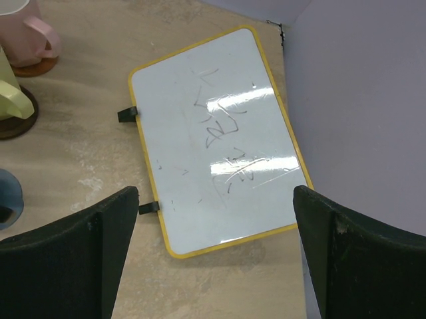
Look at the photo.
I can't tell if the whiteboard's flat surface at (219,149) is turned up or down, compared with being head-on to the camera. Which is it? Up.
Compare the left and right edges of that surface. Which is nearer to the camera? The right edge.
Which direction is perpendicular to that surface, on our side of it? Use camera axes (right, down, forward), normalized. x=-0.23, y=-0.16, z=-0.96
